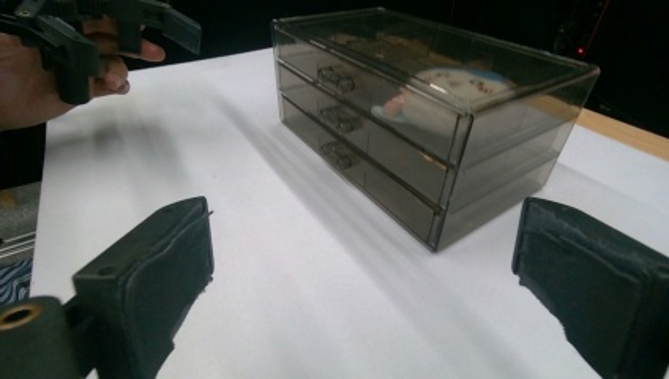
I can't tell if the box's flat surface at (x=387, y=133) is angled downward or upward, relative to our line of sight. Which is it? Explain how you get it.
Normal (right, down, forward): x=-0.83, y=0.32, z=-0.46
Result: Downward
